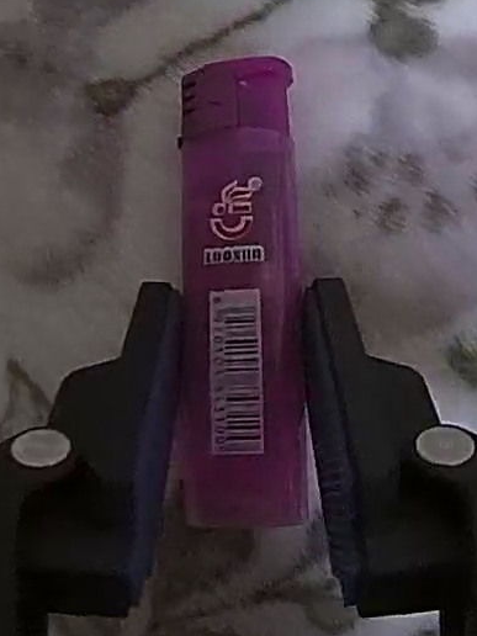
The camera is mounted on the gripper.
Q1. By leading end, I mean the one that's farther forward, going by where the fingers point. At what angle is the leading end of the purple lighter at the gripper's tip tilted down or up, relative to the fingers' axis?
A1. Up by 52 deg.

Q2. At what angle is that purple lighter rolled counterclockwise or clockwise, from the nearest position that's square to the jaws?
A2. Counterclockwise by 2 deg.

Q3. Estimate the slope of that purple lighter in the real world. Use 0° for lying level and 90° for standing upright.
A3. 1 deg.

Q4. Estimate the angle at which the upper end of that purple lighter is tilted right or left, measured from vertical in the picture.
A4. Left by 1 deg.

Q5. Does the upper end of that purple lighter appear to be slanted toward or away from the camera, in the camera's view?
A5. Away.

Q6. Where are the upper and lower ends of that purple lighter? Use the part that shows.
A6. (236, 57) and (246, 527)

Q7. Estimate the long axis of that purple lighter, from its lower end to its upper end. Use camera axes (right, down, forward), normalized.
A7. (-0.02, -0.99, 0.13)

